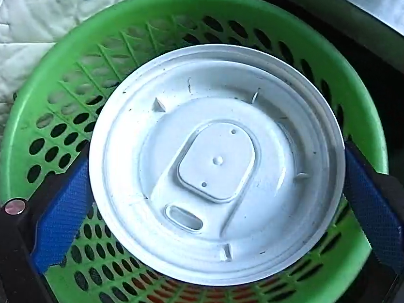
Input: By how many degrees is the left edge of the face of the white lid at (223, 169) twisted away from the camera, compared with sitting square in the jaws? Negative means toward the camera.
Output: -1
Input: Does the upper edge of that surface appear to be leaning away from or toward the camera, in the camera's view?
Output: Away
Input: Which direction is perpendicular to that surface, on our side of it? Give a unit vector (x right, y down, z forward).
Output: (-0.04, -0.27, -0.96)
